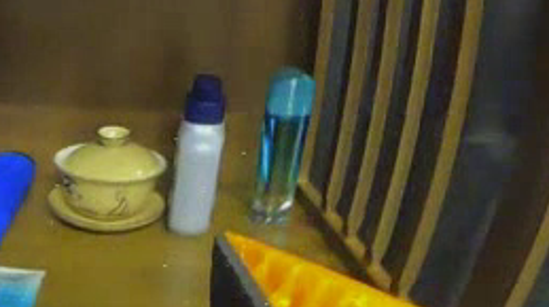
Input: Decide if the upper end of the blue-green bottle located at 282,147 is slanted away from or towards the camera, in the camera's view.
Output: towards
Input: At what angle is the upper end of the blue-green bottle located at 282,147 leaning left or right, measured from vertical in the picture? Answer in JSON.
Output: {"direction": "right", "degrees": 10}
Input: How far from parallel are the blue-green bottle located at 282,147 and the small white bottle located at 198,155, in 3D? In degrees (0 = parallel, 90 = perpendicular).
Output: 8 deg
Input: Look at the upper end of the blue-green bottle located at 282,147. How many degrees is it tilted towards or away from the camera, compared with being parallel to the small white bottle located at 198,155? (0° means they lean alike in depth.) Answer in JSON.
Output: {"direction": "towards", "degrees": 8}
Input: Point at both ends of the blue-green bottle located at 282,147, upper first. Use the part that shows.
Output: 294,67 and 267,226
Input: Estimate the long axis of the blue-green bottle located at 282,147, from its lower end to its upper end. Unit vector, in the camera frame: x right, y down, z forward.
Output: x=0.11, y=-0.89, z=-0.44
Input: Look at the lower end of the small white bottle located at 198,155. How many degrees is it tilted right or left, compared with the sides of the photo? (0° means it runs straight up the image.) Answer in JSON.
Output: {"direction": "left", "degrees": 7}
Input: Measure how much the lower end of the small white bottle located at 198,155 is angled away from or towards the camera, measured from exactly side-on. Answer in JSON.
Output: {"direction": "away", "degrees": 19}
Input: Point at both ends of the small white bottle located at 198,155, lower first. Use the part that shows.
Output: 186,236 and 207,74
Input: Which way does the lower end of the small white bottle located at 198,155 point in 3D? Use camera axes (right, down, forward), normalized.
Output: x=-0.11, y=0.95, z=0.31
